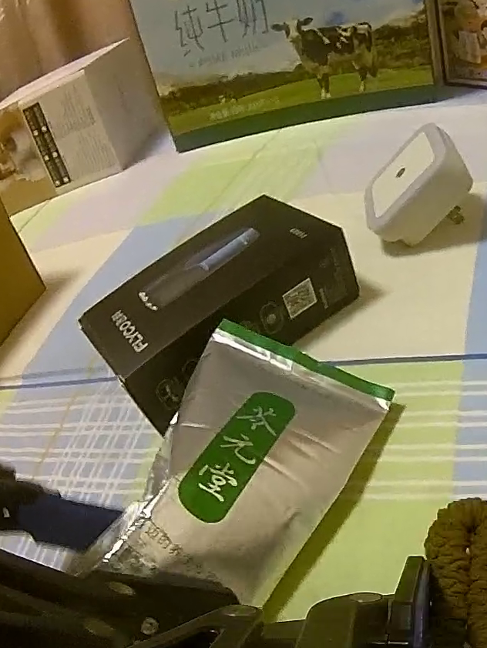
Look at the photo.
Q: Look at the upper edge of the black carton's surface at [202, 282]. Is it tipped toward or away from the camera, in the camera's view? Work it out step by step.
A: Normal (right, down, forward): (-0.34, -0.74, -0.58)
Result: Away from the camera
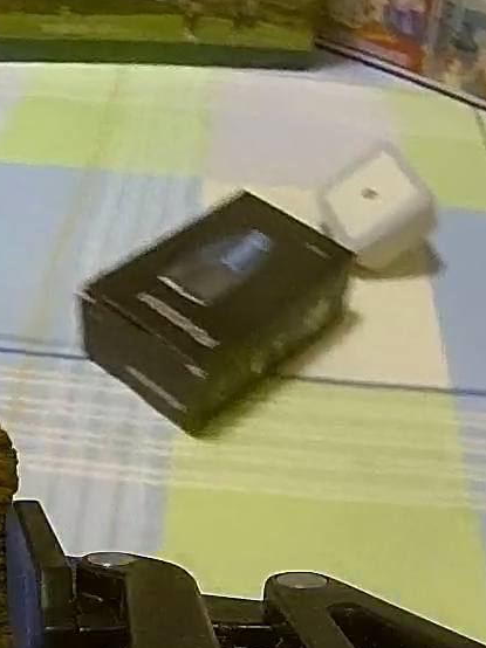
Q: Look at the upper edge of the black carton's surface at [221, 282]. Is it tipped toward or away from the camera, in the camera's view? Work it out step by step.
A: Normal (right, down, forward): (0.15, -0.73, -0.67)
Result: Away from the camera
